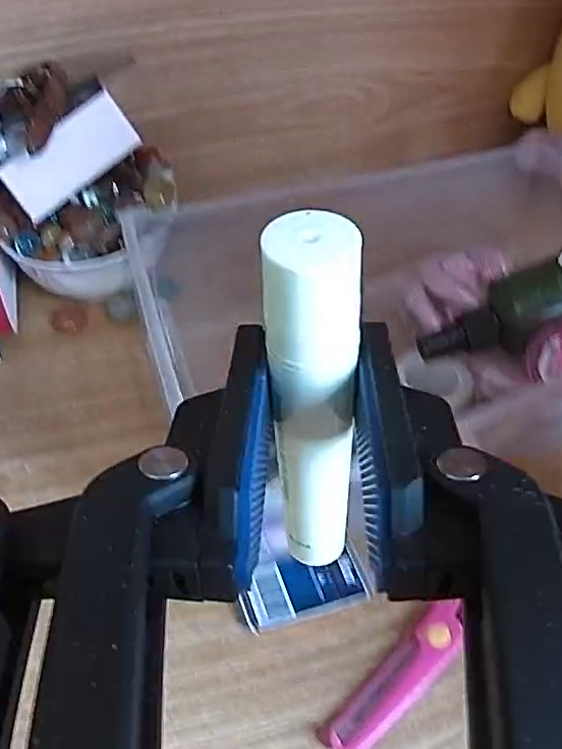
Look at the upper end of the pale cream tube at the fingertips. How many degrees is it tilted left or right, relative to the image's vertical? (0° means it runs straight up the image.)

left by 1 degree

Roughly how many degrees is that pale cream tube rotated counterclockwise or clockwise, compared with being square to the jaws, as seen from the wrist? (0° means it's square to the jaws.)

counterclockwise by 2 degrees

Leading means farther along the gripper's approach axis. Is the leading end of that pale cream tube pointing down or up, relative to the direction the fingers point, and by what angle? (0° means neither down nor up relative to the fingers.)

down by 74 degrees

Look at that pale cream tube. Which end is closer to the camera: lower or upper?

upper

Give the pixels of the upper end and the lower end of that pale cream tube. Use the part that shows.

(310, 209) and (319, 565)

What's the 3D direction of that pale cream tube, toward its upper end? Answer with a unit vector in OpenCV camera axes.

(-0.05, -0.66, -0.75)

